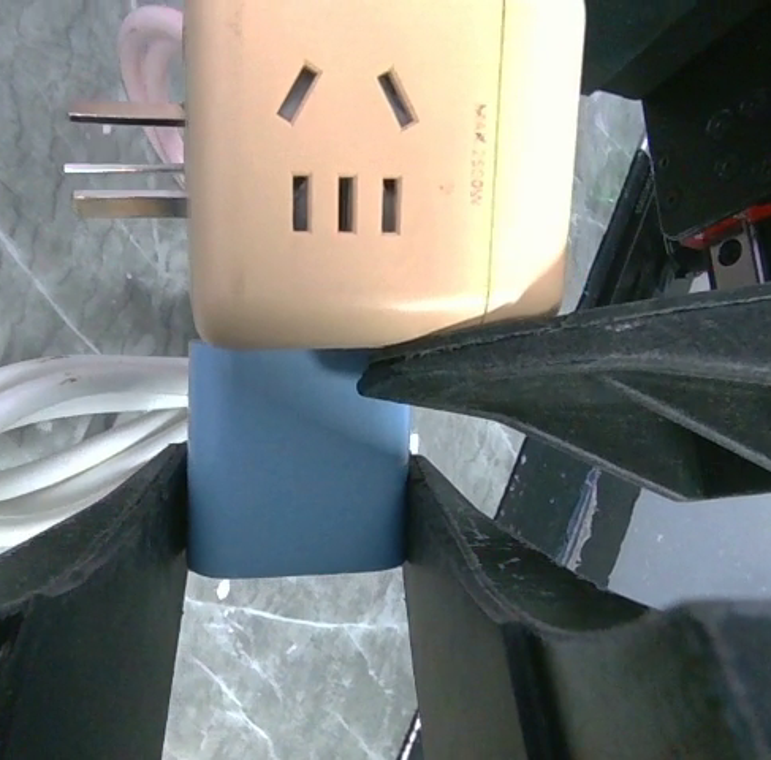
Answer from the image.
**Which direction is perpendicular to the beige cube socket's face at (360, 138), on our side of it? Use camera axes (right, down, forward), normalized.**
[0.26, 0.19, -0.95]

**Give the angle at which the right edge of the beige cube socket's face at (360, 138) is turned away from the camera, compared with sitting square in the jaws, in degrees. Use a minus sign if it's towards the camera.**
11

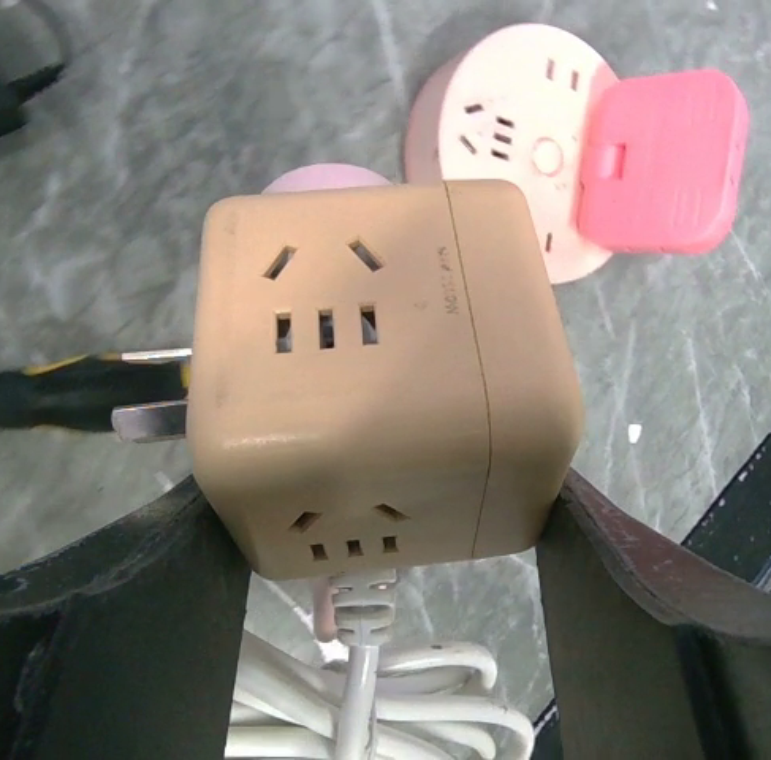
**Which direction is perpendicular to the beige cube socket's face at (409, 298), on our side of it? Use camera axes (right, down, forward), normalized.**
[-0.02, -0.46, -0.89]

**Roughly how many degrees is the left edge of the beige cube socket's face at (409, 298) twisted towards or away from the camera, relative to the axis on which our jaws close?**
Towards by 2°

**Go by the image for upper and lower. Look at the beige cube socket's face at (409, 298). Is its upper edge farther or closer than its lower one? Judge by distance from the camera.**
Farther

